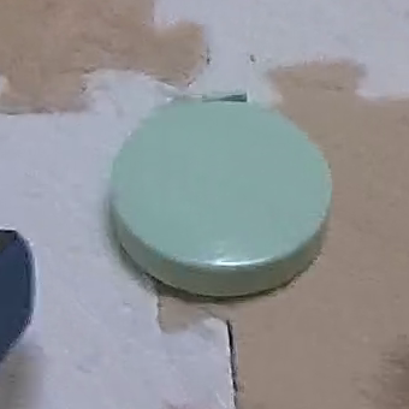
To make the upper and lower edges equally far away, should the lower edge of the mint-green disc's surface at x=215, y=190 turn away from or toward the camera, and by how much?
turn it away from the camera by 38 degrees

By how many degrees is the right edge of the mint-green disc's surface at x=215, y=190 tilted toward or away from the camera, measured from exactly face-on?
away by 1 degree

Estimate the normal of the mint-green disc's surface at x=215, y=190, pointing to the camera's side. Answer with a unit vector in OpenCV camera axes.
[0.01, -0.61, -0.79]

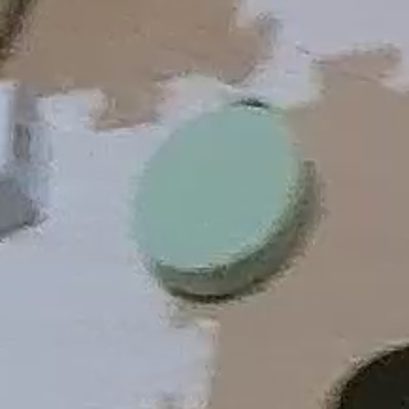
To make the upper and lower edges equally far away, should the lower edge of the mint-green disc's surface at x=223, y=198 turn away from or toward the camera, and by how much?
turn it away from the camera by 40 degrees

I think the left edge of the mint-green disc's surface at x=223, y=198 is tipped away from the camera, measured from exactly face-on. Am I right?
yes

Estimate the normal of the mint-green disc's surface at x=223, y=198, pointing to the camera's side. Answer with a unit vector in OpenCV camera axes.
[-0.40, -0.58, -0.70]

